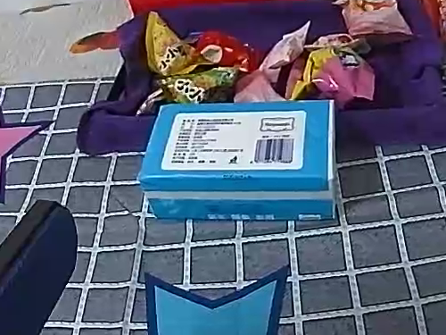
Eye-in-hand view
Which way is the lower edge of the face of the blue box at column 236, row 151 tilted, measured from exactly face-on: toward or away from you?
Toward.
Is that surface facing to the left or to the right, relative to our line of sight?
Left.
